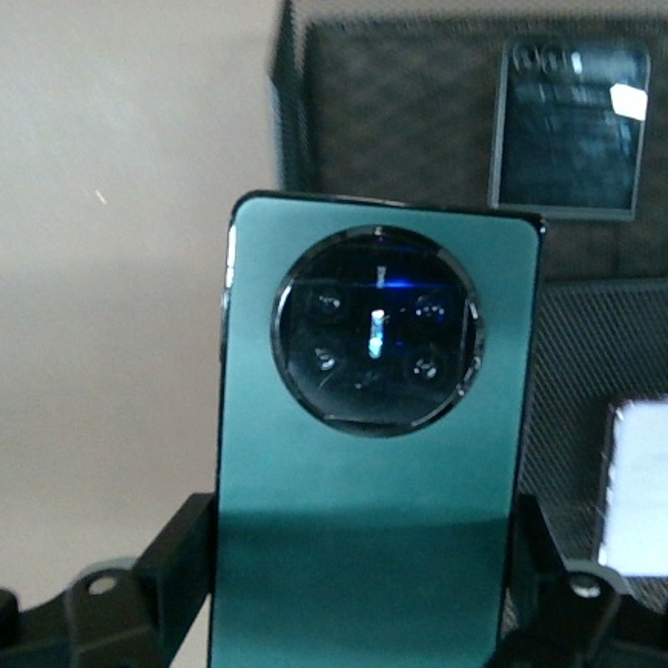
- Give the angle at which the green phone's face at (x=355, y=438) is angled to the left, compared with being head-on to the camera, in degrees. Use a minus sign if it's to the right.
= 5
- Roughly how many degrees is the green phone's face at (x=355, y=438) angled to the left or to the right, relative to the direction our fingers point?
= 0 deg.
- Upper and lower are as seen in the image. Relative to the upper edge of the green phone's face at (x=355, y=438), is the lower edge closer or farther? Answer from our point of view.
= Farther.
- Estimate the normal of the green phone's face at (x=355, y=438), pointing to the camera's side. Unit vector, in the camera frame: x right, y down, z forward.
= [-0.11, 0.15, -0.98]
